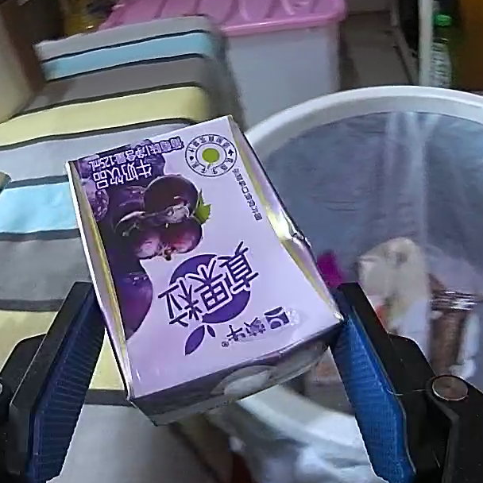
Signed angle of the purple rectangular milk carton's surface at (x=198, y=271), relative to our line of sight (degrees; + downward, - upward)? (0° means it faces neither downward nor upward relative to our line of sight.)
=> -26
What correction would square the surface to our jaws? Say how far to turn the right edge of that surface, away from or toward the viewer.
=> Turn it away from the viewer by 1 degree.
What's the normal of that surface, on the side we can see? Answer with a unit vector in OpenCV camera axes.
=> (0.03, -0.49, -0.87)
